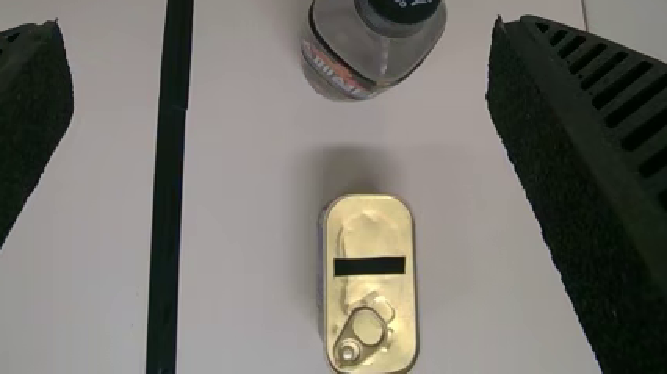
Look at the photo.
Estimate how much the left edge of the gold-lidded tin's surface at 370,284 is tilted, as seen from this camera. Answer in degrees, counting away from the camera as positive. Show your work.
Normal (right, down, forward): (0.12, 0.00, -0.99)
Result: -10
